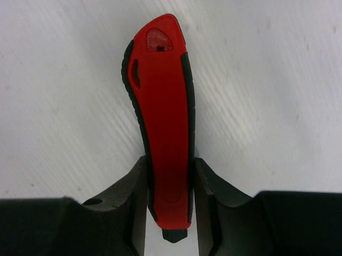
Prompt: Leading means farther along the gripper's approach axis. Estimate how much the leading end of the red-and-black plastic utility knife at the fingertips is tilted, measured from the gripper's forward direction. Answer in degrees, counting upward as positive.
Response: 59

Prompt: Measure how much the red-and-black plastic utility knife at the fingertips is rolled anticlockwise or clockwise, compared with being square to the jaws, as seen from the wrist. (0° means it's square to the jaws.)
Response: Anticlockwise by 5 degrees

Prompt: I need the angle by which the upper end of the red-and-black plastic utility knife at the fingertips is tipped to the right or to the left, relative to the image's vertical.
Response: To the left by 5 degrees

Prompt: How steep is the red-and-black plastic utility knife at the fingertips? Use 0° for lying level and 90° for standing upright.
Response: 0 degrees

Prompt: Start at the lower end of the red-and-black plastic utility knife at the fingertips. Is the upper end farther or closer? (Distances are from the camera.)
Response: Closer

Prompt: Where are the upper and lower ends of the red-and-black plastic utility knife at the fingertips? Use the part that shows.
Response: 155,14 and 176,241

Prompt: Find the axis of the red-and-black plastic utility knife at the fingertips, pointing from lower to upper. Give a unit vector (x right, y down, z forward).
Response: [-0.08, -0.96, -0.28]

